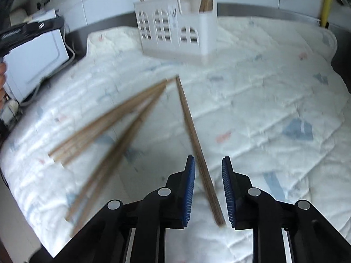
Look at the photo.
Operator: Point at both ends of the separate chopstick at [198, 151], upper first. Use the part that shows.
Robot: [176, 76] and [221, 225]
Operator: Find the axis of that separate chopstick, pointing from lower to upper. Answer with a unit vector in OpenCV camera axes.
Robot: [-0.14, -0.72, 0.68]
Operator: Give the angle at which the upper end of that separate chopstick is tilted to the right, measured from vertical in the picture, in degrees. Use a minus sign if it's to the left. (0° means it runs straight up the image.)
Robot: -17
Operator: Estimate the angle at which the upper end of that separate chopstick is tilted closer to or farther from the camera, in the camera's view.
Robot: Farther by 45 deg
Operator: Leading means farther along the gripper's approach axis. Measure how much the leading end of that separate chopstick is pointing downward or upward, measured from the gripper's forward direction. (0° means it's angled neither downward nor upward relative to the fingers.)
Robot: Up by 29 deg
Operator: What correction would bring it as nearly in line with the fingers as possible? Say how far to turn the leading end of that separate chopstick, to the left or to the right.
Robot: Turn it right by 18 deg
